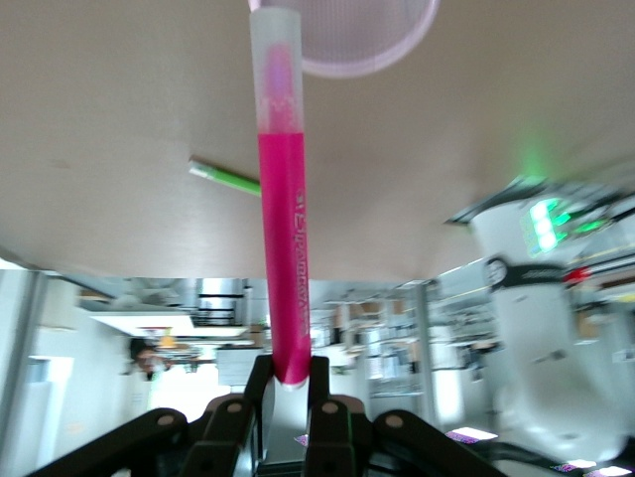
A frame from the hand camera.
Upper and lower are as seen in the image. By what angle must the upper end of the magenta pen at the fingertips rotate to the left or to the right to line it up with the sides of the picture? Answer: turn it to the right by 3°
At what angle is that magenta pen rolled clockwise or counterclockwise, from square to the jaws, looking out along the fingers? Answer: counterclockwise by 1°
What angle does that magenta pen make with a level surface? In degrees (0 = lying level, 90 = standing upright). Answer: 53°
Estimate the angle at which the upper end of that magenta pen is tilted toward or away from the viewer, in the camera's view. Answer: toward the viewer by 17°
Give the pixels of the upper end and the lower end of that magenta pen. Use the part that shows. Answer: (x=273, y=7) and (x=293, y=388)
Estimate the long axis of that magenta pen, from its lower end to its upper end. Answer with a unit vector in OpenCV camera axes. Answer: x=-0.02, y=-0.95, z=-0.32
